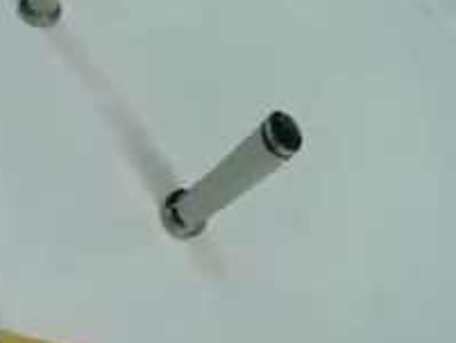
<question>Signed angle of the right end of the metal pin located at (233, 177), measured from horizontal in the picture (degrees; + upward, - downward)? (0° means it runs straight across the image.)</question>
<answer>39</answer>
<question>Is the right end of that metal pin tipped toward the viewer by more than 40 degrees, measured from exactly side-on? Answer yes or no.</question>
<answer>yes</answer>
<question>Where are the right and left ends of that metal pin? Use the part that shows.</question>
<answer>(295, 122) and (166, 228)</answer>
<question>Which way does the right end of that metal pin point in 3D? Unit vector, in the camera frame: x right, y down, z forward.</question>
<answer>[0.52, -0.41, -0.75]</answer>
